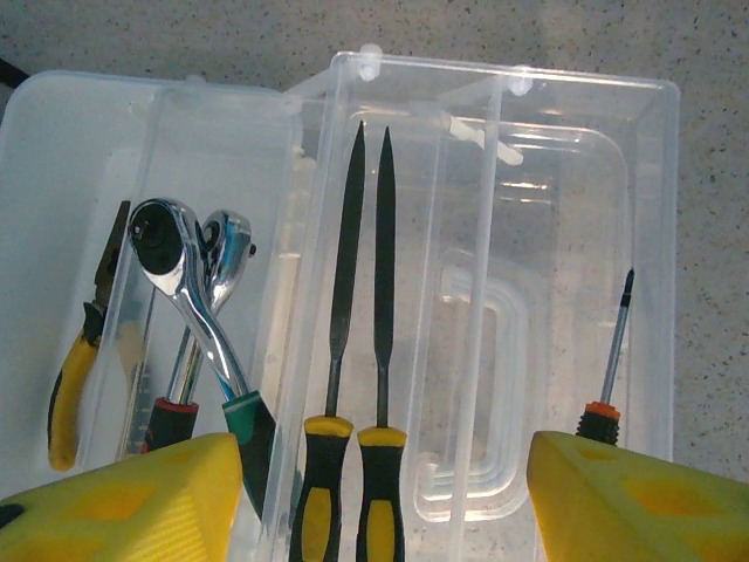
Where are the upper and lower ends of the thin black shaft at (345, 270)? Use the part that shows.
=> (361, 122) and (329, 416)
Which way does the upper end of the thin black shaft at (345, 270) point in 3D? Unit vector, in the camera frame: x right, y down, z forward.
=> (0.09, -0.97, 0.23)
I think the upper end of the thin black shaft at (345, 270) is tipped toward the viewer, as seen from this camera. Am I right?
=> No.
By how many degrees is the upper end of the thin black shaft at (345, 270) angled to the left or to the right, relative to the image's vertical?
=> 6° right.
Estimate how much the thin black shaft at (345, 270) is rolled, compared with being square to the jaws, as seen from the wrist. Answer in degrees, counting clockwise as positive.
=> 7
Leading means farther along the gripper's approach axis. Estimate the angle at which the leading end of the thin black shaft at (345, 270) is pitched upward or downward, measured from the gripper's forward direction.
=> 51° up.
